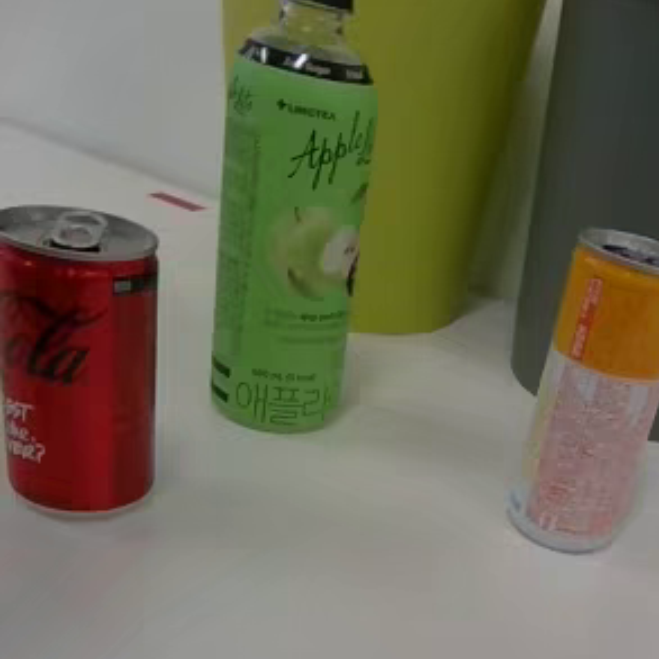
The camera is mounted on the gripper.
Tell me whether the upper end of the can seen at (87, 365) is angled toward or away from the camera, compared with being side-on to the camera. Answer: toward
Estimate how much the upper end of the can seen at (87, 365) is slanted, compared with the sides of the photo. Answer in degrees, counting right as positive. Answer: 1
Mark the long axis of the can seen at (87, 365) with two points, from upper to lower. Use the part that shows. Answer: (91, 211) and (84, 512)
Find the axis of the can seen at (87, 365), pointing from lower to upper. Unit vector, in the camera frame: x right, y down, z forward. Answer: [0.18, -0.91, -0.36]
